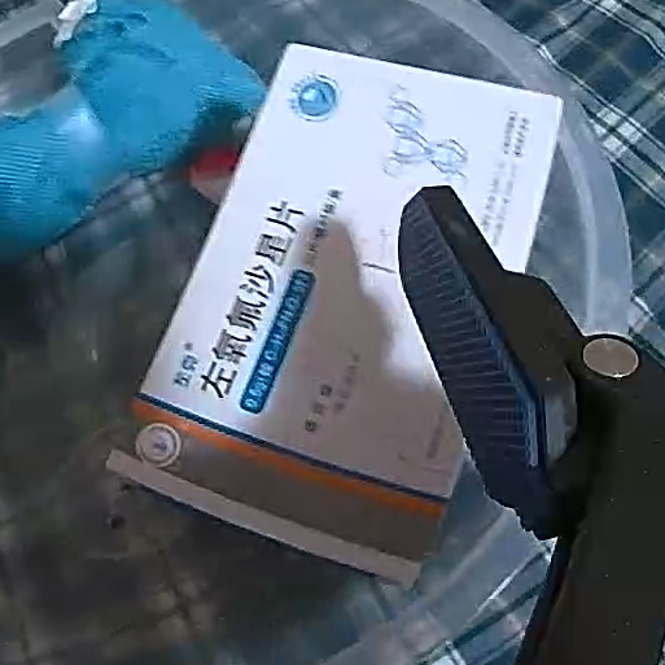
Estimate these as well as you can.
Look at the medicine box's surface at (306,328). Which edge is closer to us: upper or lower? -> lower
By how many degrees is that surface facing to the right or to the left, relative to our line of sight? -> left by 13°
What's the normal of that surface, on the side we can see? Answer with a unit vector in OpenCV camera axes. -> [-0.19, -0.21, -0.96]
